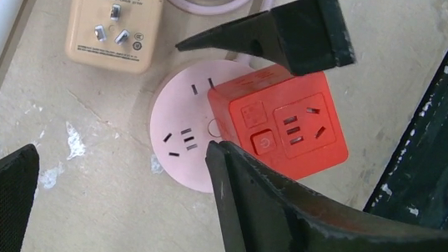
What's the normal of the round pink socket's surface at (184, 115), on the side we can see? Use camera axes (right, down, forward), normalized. (0.23, 0.23, -0.94)
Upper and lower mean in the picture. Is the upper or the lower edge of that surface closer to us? upper
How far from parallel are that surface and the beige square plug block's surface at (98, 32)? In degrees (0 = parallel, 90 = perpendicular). 3°
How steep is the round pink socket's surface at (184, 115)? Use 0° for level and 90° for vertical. 1°
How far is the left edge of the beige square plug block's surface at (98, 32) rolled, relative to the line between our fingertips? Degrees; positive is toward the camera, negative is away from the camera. 1
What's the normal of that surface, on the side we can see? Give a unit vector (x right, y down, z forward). (0.22, 0.27, -0.94)
